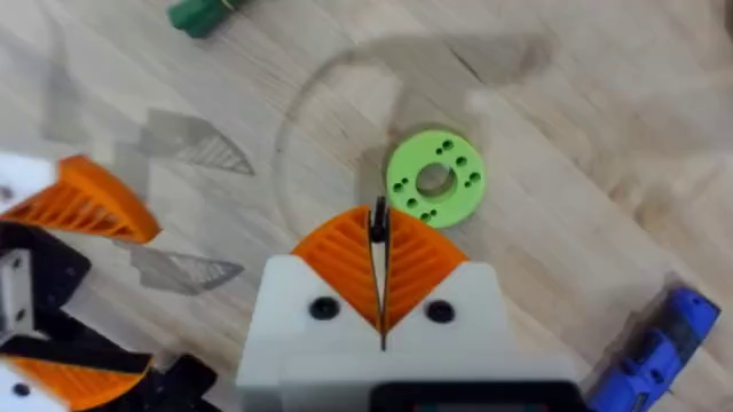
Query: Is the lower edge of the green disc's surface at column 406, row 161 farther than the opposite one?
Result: yep
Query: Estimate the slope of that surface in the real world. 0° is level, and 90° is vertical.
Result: 0 degrees
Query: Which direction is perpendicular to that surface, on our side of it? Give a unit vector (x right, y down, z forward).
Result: [-0.02, 0.32, -0.95]
